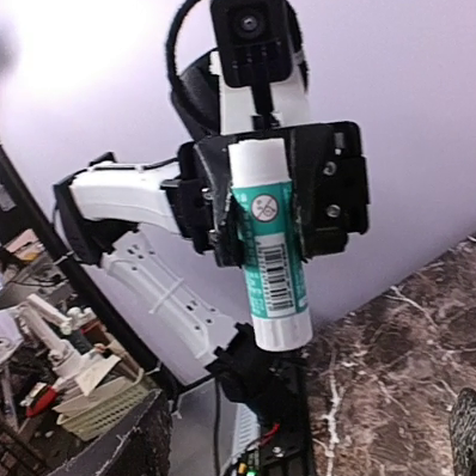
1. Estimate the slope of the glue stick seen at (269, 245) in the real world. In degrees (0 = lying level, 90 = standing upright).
63 degrees
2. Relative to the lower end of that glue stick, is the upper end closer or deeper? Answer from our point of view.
closer
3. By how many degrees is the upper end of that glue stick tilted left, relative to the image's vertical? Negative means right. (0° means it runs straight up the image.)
8
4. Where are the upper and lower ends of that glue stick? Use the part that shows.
(256, 139) and (285, 350)
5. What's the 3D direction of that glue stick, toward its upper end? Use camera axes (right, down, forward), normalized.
x=-0.14, y=-0.97, z=-0.17
